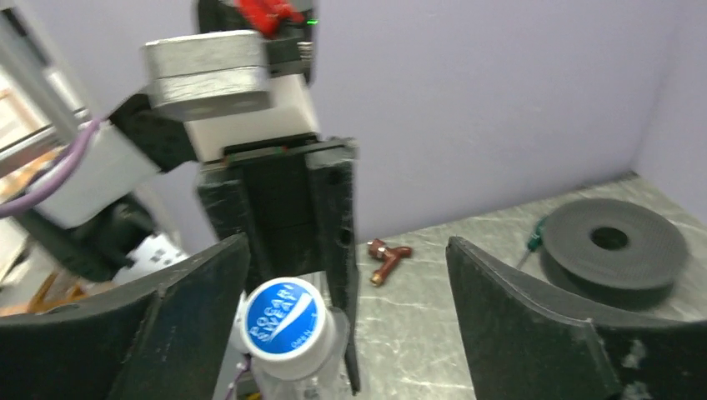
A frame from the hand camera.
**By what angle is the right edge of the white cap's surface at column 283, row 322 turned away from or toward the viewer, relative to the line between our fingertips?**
3 degrees toward the viewer

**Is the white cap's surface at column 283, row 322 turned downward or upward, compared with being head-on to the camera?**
Upward

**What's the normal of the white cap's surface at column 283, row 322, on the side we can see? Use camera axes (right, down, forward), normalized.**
[-0.07, -0.54, -0.84]

